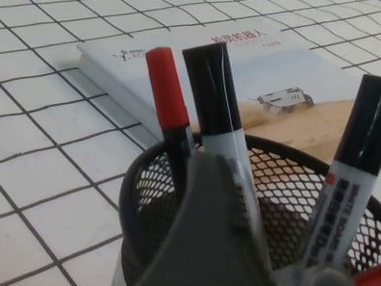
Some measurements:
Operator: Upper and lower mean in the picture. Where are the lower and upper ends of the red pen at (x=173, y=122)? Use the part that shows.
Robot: (x=186, y=200) and (x=161, y=46)
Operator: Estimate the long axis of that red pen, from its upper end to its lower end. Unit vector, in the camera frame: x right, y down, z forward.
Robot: x=0.15, y=0.96, z=0.22
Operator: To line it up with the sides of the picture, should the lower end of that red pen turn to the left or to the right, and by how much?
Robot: Turn it left by 9 degrees.
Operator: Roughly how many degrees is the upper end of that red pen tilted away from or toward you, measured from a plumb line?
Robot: Away by 19 degrees.
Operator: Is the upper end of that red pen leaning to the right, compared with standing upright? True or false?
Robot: False.
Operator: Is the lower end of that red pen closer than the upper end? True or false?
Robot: False.
